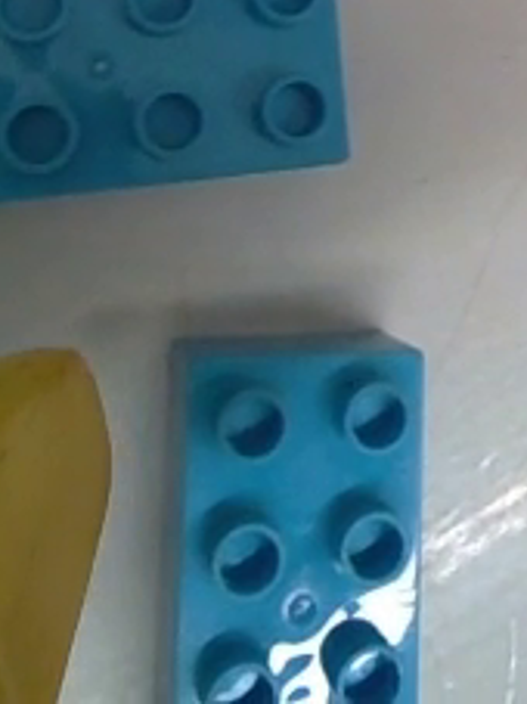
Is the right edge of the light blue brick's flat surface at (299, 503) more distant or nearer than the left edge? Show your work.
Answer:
Normal (right, down, forward): (0.16, 0.15, -0.98)
Result: More distant.
